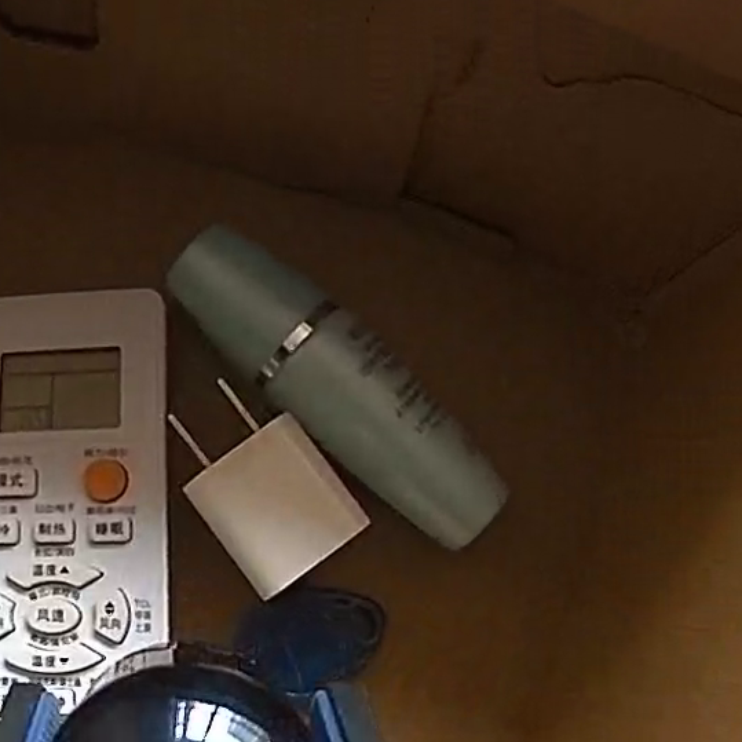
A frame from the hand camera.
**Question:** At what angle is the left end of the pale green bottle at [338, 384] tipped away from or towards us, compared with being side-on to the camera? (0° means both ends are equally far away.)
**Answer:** 2° away

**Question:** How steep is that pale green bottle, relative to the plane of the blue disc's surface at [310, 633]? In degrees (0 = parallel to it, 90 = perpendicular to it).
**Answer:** 0°

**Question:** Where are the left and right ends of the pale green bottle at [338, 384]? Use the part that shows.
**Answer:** [183, 249] and [488, 525]

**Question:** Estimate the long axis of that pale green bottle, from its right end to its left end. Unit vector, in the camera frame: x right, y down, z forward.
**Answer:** (-0.74, -0.67, 0.02)

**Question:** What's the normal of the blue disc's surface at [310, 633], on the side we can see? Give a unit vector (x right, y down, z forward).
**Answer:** (0.16, -0.21, -0.96)

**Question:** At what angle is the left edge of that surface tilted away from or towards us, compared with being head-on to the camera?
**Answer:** 6° towards

